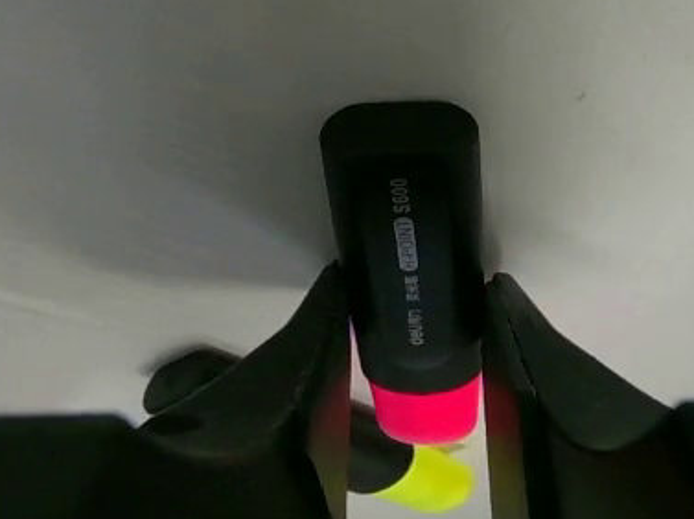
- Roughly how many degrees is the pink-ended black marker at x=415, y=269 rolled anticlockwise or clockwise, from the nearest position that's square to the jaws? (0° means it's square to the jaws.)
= 2° anticlockwise.
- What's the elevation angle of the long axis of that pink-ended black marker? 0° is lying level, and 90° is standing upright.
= 11°.
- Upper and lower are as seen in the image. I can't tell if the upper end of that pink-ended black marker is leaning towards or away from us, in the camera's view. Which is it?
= Towards.
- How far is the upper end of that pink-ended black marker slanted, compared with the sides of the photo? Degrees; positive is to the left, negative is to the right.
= 4
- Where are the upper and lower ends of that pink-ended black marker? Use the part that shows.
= x=402, y=102 and x=429, y=444
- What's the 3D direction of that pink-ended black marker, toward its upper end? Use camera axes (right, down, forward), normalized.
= x=-0.12, y=-0.70, z=-0.71
